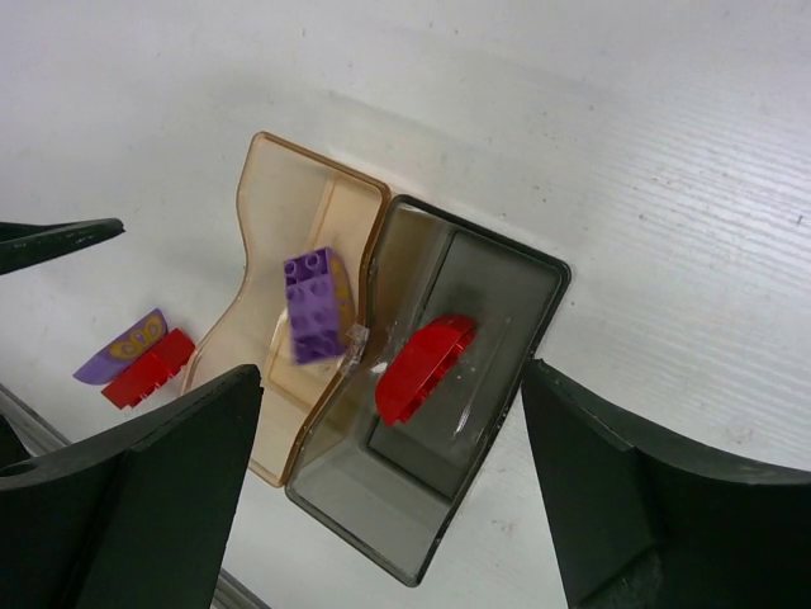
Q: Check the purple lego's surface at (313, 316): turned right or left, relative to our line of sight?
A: left
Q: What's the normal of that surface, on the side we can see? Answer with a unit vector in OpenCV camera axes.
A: [-0.47, 0.08, -0.88]
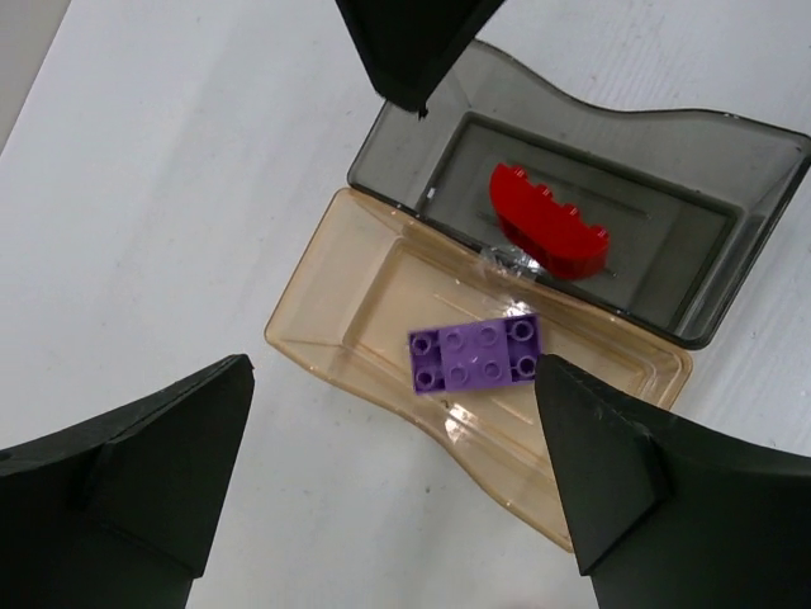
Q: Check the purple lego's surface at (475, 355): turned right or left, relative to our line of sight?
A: left
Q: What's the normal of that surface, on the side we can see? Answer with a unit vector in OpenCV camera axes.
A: [-0.34, -0.09, -0.94]
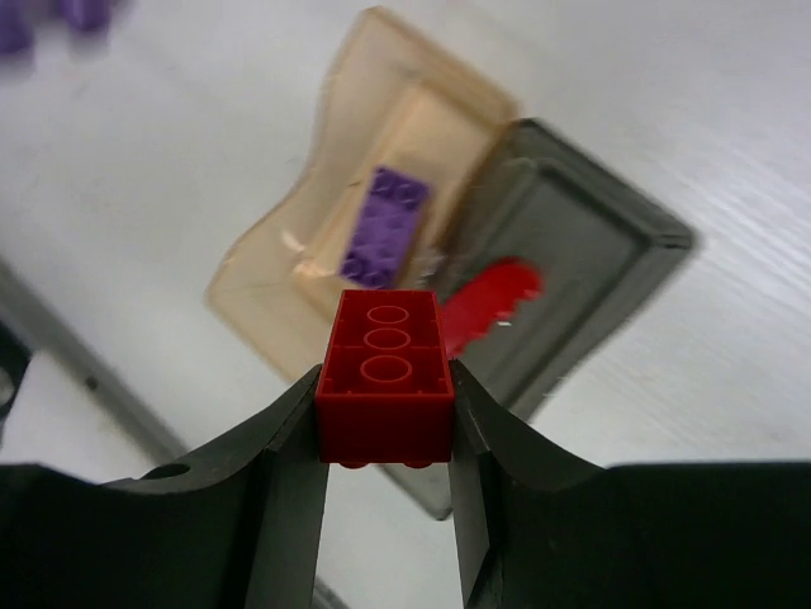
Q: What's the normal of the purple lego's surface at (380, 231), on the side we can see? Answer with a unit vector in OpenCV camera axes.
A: [-0.37, 0.12, -0.92]
